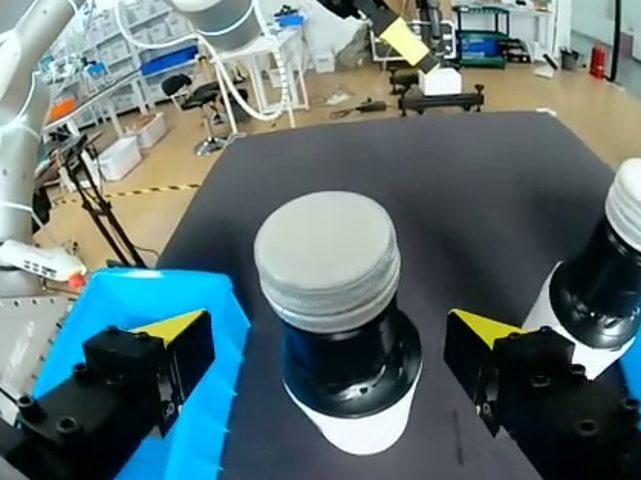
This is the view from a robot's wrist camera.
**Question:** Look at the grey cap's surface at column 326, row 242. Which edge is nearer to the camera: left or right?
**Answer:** Right.

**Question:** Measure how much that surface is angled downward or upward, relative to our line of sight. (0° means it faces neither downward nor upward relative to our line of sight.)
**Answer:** 41 degrees up.

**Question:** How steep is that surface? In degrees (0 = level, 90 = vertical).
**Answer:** 5 degrees.

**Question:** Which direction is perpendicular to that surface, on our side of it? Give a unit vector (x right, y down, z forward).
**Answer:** [-0.17, -0.65, -0.74]

